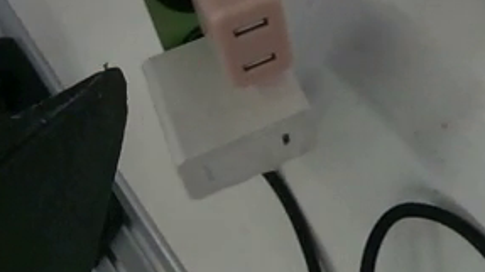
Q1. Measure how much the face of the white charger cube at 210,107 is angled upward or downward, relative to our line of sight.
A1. 24° up

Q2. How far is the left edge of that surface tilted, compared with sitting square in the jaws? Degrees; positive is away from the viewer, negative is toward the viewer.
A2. 4

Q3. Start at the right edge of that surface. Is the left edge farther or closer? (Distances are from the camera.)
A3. farther

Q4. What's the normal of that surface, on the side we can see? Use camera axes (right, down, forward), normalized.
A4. [-0.17, -0.36, -0.92]

